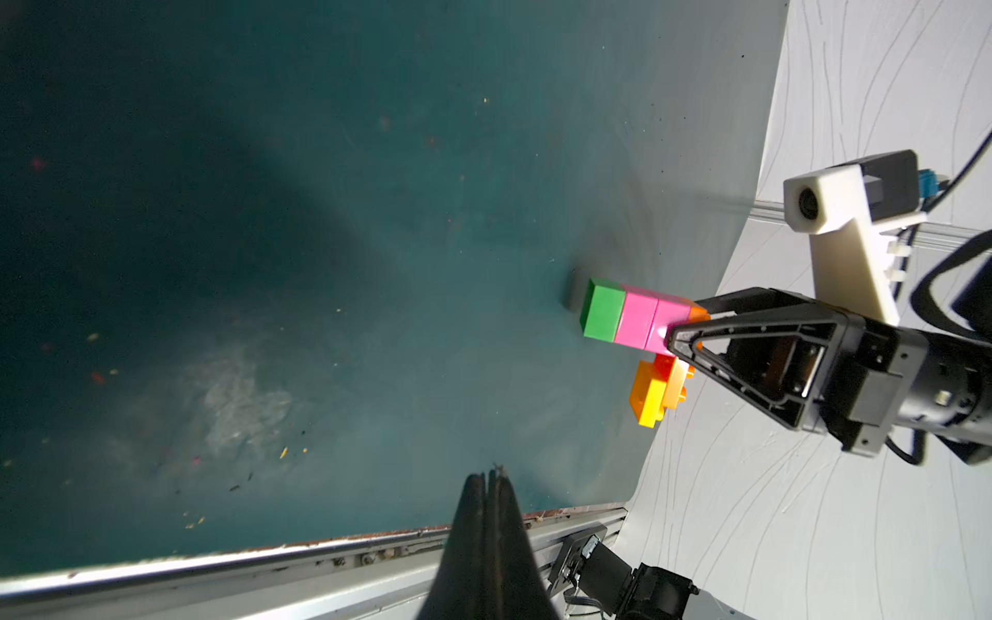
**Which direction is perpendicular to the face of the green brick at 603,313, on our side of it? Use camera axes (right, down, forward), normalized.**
[-0.08, 0.22, -0.97]

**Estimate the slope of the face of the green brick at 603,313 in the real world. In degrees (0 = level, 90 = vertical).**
54°.

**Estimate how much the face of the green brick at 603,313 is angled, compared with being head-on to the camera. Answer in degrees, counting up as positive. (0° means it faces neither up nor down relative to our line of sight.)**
-13

